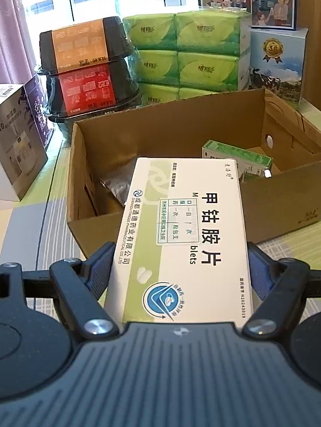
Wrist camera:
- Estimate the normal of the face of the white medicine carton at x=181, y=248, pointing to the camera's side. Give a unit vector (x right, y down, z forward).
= (-0.07, -0.64, -0.77)
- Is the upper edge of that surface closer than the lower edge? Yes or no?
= No.
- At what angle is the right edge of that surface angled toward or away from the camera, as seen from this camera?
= Toward by 1 deg.
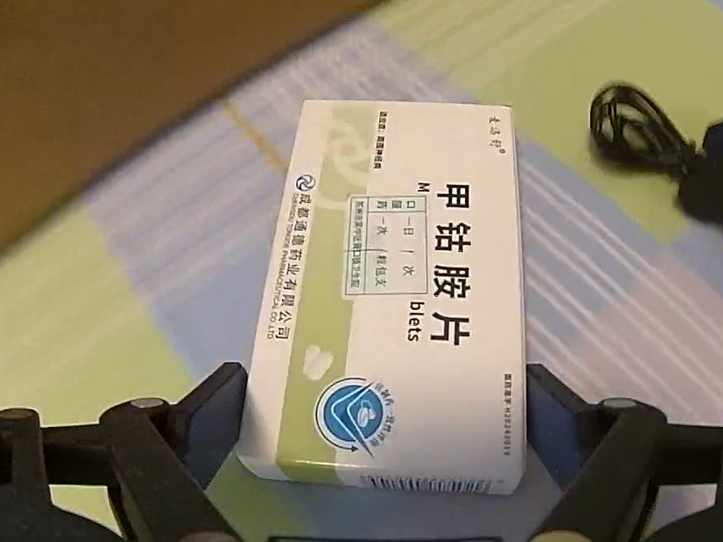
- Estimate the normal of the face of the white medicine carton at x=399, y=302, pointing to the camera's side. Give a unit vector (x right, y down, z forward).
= (-0.07, -0.51, -0.86)
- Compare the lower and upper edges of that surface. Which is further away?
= Upper.
